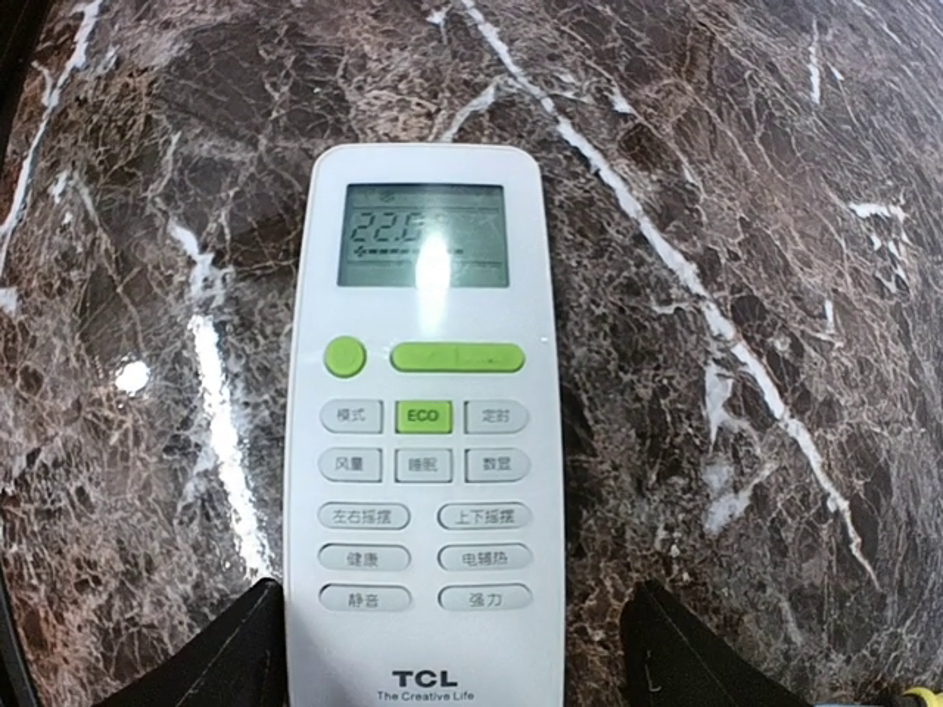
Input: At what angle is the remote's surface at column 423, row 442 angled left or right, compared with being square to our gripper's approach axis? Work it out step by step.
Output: Normal (right, down, forward): (0.09, -0.29, -0.95)
Fingers: (-0.02, -0.43, 0.90)
Result: 5 deg right
